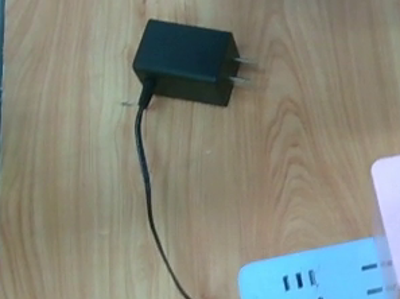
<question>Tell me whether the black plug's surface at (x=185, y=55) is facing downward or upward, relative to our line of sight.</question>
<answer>upward</answer>
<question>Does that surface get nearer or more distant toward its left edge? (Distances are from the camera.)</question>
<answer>more distant</answer>
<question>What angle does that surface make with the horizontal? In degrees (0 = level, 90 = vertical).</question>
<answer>2°</answer>
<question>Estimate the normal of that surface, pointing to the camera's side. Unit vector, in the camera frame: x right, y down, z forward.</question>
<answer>x=-0.26, y=-0.48, z=-0.84</answer>
